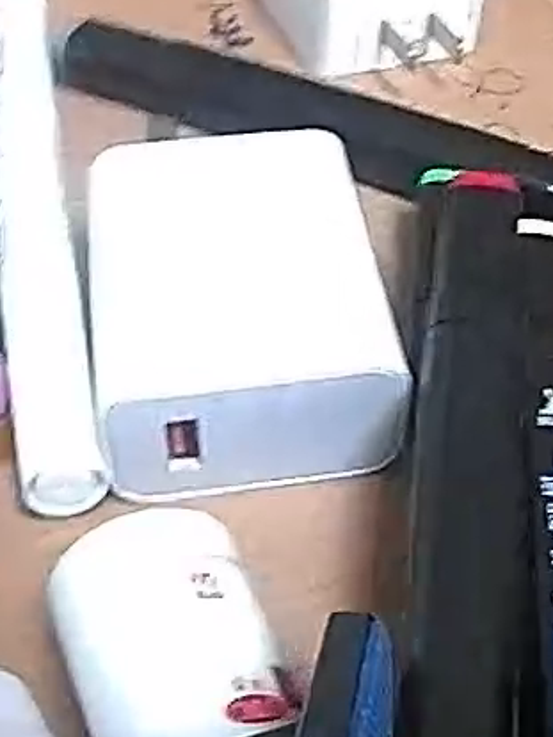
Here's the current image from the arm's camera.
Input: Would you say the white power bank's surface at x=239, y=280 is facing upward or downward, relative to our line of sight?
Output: Up
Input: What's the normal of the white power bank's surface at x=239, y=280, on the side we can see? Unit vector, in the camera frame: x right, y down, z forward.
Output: x=0.01, y=-0.62, z=-0.78
